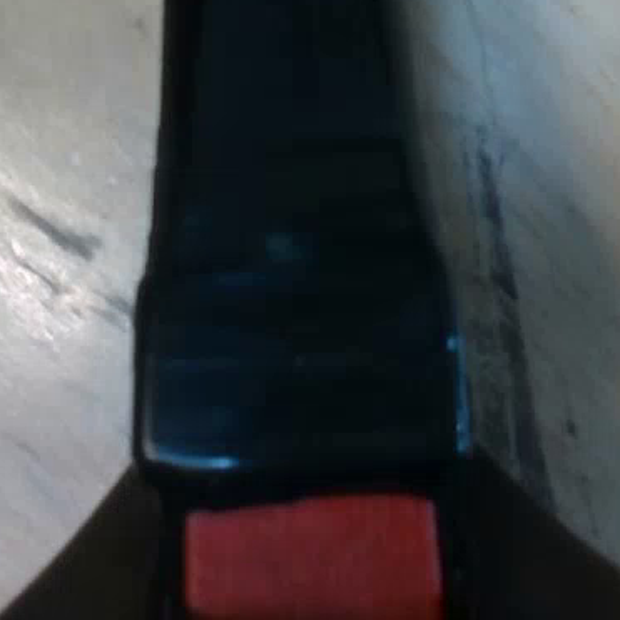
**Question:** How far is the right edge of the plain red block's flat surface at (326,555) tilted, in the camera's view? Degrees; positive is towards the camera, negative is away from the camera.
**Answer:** -2

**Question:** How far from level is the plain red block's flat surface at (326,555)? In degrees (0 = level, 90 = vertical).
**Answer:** 7 degrees

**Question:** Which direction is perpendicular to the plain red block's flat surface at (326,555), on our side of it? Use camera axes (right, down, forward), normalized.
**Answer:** x=0.02, y=0.04, z=-1.00

